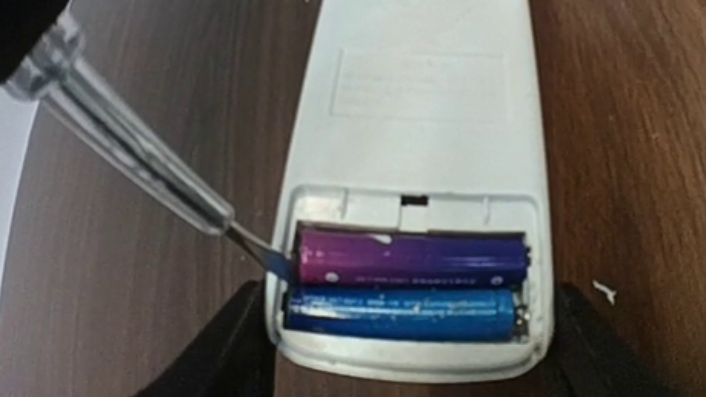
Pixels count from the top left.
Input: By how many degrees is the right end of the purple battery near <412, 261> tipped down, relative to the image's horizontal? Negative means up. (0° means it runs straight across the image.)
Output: 2
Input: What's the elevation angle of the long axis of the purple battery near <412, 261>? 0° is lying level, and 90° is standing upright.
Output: 36 degrees.
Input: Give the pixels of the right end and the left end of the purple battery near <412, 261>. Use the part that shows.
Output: <528, 262> and <297, 252>
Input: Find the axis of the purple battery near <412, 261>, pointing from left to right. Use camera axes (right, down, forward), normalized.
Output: x=0.99, y=0.06, z=-0.12
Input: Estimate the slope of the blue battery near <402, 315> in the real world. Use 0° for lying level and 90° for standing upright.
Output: 36 degrees.
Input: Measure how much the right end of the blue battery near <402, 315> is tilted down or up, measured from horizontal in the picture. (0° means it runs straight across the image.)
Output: 1 degree down.
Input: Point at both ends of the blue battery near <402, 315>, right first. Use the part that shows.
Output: <519, 313> and <286, 308>
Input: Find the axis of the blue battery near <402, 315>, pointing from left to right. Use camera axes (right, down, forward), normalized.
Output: x=0.99, y=0.03, z=-0.11
